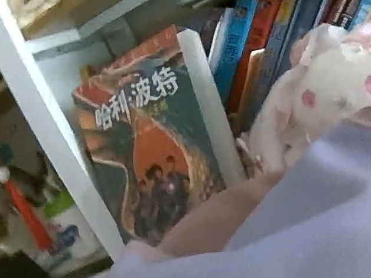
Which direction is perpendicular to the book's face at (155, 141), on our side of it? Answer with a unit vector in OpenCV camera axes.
x=-0.58, y=0.14, z=-0.80

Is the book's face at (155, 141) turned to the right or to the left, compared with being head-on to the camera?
to the left

